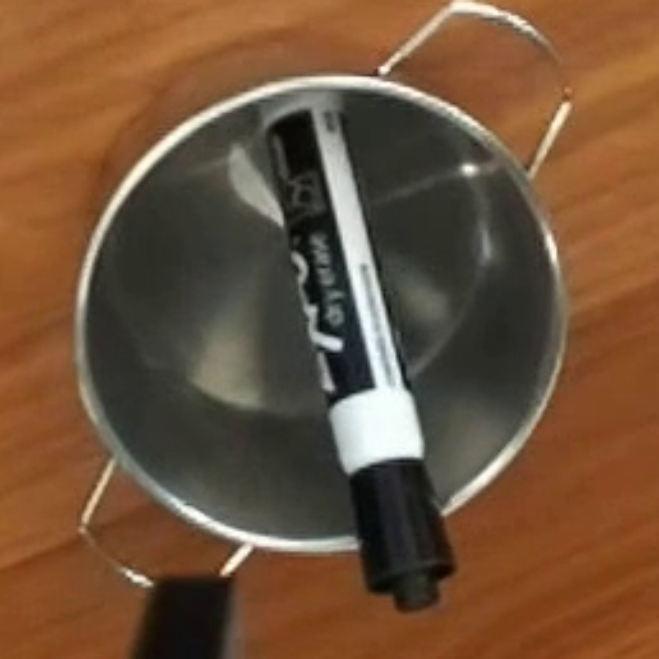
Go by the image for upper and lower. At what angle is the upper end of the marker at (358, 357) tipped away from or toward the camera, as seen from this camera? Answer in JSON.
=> {"direction": "away", "degrees": 16}
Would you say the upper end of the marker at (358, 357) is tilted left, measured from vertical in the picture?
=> Yes
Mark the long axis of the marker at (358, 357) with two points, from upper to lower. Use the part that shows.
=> (294, 103) and (422, 609)
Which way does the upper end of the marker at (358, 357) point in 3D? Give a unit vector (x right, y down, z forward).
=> [-0.23, -0.93, 0.29]
